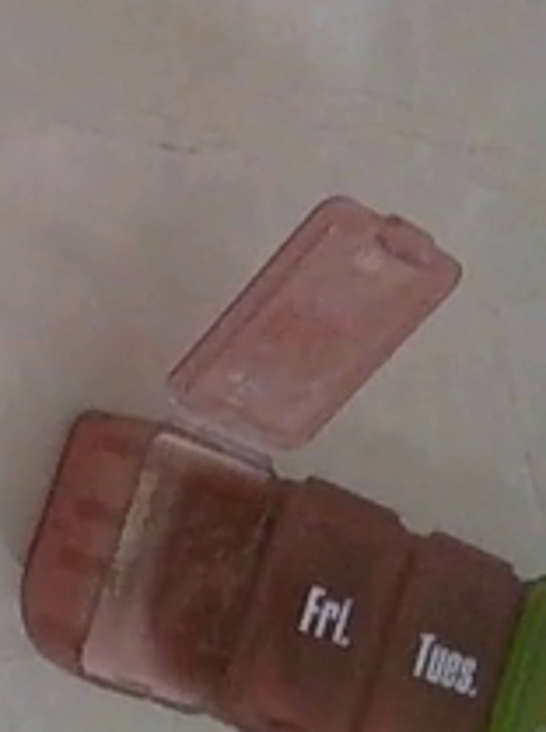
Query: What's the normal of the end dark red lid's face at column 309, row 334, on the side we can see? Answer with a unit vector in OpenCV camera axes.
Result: [0.38, 0.61, -0.69]
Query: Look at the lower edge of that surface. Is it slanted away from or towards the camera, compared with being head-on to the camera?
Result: Away
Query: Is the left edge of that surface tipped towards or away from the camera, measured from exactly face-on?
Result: Towards
